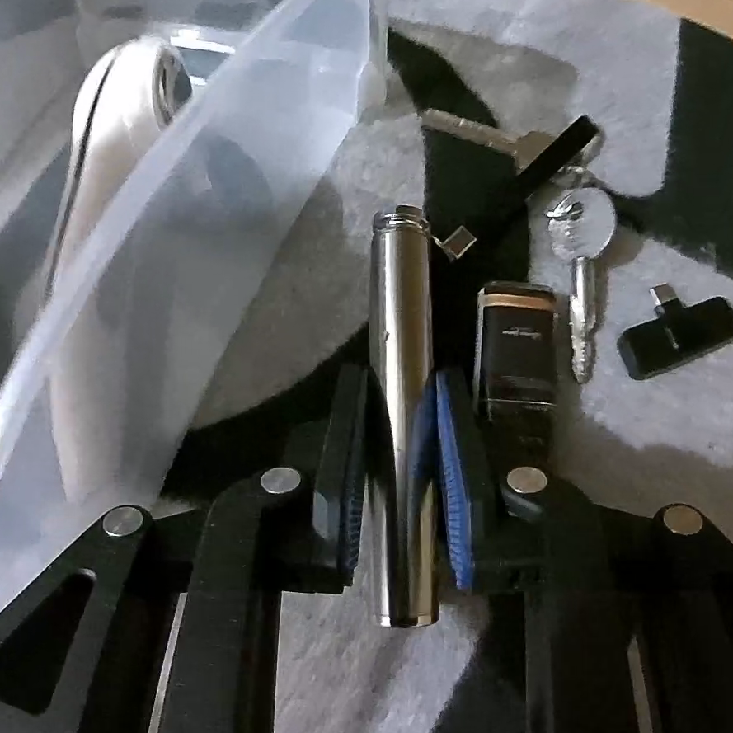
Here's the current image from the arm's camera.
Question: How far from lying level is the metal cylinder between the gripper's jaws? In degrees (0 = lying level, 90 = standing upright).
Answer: 2°.

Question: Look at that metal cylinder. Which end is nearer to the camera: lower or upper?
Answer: Lower.

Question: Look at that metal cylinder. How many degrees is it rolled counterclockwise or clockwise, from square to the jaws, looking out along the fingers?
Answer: 0°.

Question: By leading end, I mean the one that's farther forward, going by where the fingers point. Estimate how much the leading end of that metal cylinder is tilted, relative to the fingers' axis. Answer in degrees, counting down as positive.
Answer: -49

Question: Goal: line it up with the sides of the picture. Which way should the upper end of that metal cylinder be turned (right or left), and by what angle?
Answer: 0°.

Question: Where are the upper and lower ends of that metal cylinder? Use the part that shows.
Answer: [400, 205] and [401, 627]

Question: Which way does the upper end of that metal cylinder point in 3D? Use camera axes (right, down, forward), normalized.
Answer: (0.02, -0.97, 0.24)

